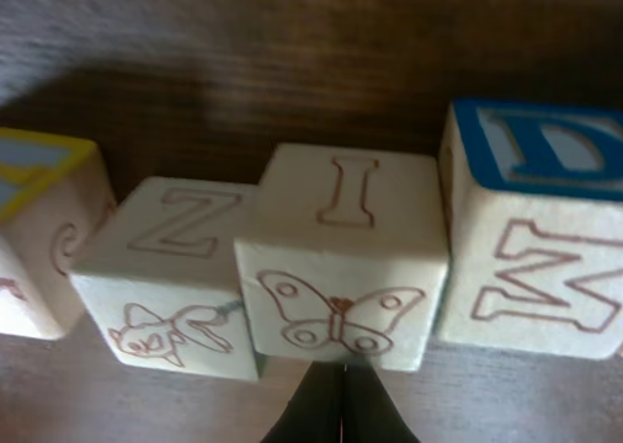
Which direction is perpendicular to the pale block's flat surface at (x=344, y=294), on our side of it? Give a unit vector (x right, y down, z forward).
(-0.18, 0.59, -0.79)
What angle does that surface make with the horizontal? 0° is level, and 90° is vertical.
2 degrees
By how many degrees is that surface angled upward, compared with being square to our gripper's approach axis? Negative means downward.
-12
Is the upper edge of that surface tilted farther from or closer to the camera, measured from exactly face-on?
closer
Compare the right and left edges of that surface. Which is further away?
left
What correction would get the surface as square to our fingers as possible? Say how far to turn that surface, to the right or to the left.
turn it right by 7 degrees
